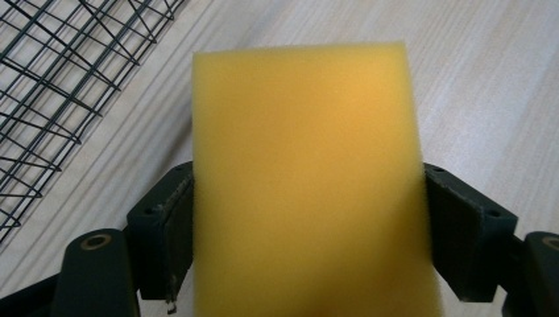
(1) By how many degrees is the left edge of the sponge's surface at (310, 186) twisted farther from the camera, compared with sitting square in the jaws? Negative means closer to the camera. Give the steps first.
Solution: Normal (right, down, forward): (-0.01, -0.13, -0.99)
Line between the fingertips: (1.00, 0.00, 0.00)
Result: 0
